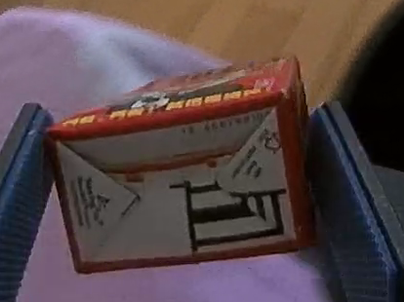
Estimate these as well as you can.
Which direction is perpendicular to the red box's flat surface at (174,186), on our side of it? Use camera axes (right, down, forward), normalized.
[-0.18, 0.30, -0.94]
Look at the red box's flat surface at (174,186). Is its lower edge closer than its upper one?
Nope
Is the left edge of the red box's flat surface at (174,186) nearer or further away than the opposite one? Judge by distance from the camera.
Further away
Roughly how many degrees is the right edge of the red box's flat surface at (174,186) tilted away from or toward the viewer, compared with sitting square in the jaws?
Toward by 13 deg
